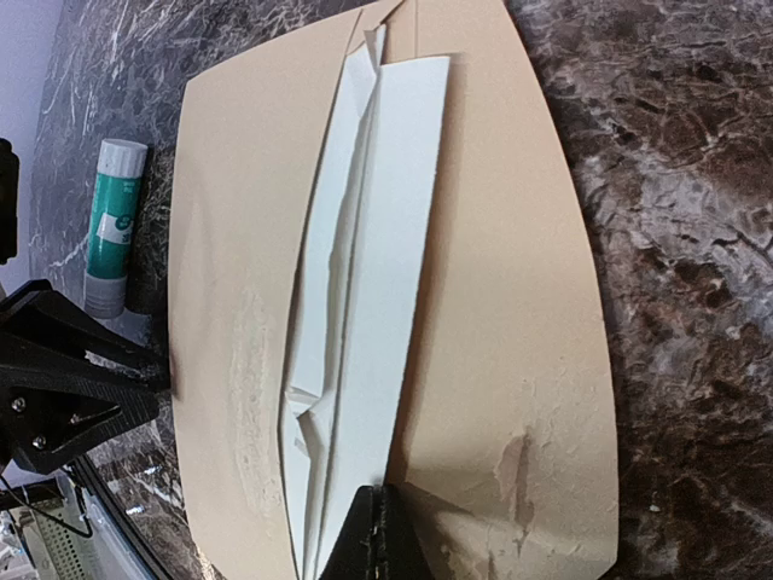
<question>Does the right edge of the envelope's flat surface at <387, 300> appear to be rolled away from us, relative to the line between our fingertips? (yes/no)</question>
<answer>No</answer>
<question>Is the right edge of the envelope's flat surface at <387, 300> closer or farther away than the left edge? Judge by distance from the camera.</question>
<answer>Closer</answer>
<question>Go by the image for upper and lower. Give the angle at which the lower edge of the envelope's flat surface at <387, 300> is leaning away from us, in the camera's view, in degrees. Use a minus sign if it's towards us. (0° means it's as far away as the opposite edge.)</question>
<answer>5</answer>
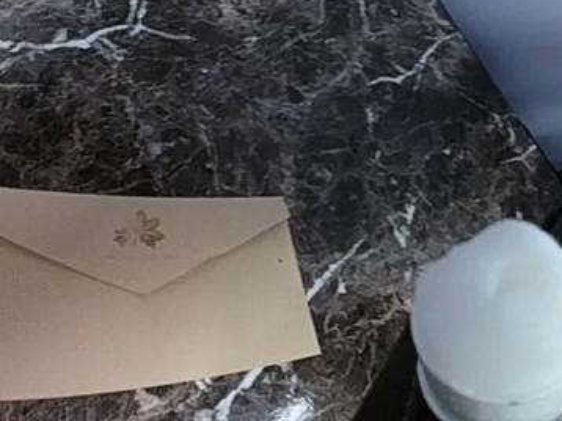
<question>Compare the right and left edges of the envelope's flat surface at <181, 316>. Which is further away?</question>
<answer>Right</answer>
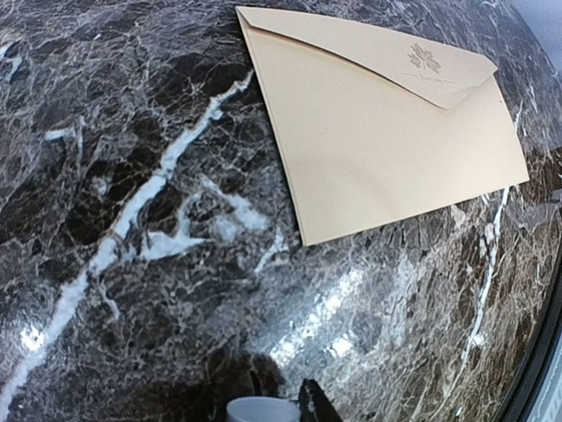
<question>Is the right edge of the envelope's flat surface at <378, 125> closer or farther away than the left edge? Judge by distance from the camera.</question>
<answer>Farther away</answer>
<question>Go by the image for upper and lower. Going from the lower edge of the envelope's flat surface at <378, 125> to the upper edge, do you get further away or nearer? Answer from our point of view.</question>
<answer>Further away</answer>
